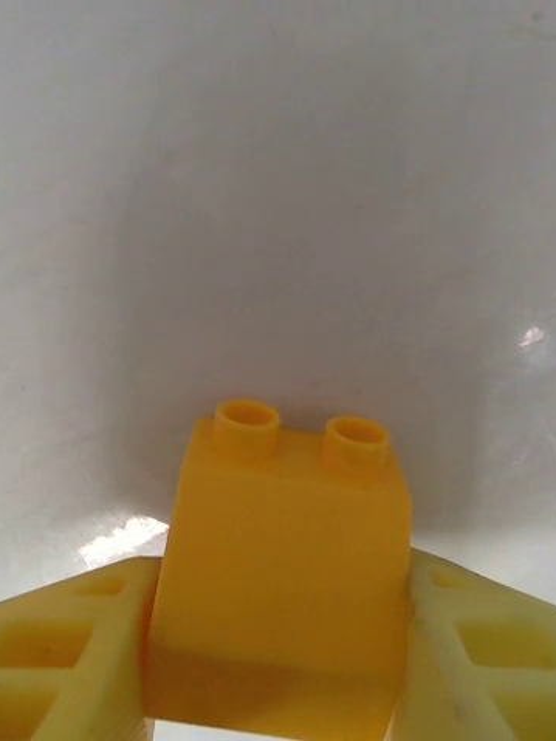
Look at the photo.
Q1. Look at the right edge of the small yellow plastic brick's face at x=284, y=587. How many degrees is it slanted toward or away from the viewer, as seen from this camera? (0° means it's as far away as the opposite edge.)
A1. away by 4°

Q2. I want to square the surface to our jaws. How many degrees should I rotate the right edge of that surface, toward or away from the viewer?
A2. turn it toward the viewer by 2°

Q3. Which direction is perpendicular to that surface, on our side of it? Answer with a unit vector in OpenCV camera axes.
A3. x=0.06, y=-0.21, z=-0.98

